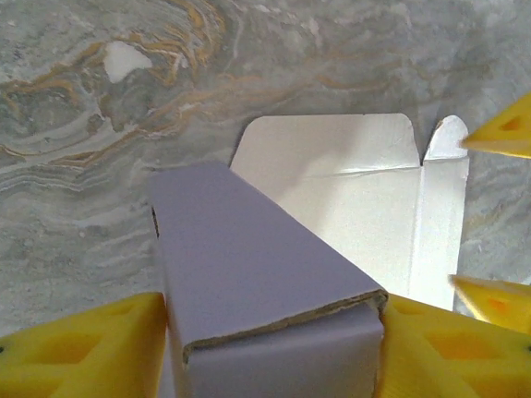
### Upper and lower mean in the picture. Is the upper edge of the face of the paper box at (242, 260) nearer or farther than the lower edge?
Farther

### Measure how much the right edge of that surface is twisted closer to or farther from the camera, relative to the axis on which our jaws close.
Closer by 4 degrees

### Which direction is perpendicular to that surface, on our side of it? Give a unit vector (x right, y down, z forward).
x=-0.07, y=-0.94, z=-0.32

